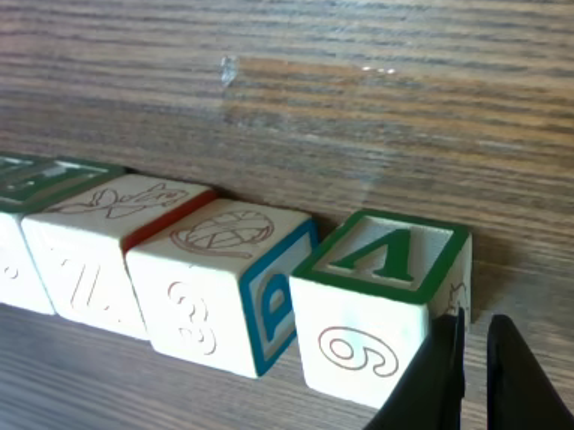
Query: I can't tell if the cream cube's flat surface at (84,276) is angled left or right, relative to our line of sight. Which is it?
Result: left
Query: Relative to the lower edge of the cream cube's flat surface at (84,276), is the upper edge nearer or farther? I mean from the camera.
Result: nearer
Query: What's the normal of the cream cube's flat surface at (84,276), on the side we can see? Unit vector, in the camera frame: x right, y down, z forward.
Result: [-0.57, 0.45, -0.69]
